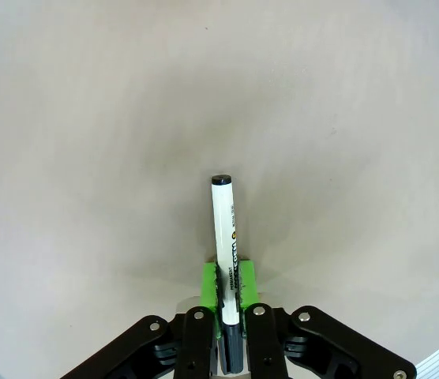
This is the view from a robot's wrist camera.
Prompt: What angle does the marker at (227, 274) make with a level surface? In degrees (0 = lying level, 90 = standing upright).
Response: 10 degrees

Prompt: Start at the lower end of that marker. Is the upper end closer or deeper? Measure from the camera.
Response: closer

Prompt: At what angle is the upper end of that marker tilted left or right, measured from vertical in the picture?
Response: left by 4 degrees

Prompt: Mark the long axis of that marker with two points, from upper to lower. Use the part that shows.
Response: (221, 175) and (233, 373)

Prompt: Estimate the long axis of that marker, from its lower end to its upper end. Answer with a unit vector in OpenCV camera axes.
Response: [-0.07, -0.99, -0.11]

